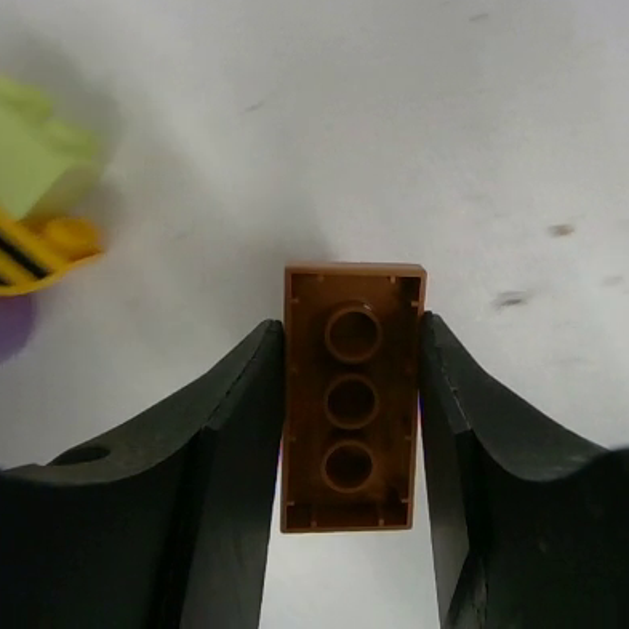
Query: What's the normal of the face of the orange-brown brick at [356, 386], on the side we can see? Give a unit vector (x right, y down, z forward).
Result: x=0.02, y=0.24, z=-0.97
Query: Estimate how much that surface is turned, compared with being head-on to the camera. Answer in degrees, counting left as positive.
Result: -5
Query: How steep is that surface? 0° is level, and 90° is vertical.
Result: 3 degrees
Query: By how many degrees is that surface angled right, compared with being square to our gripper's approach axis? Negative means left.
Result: 9
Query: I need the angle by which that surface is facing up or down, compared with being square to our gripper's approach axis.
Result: 42 degrees up
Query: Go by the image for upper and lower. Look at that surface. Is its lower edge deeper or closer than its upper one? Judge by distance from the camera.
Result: deeper
